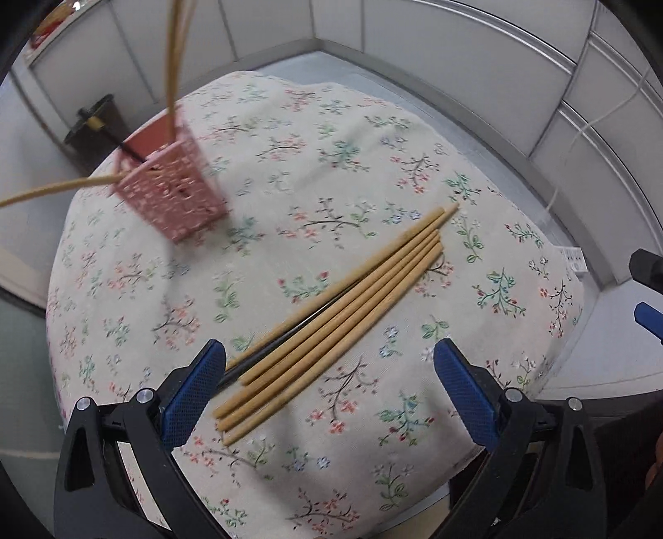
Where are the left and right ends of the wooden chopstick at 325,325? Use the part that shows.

211,412 and 435,229

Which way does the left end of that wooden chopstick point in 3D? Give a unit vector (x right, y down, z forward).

[-0.77, 0.61, -0.20]

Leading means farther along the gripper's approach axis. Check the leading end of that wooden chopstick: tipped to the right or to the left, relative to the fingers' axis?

to the right

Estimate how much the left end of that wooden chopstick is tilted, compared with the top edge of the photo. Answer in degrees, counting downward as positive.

39

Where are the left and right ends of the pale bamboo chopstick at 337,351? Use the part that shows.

224,444 and 442,245

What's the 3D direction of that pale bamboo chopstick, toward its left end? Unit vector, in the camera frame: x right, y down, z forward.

[-0.73, 0.65, -0.21]

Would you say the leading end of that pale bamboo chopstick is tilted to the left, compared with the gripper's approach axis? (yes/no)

no

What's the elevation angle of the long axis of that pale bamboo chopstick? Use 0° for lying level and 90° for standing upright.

0 degrees

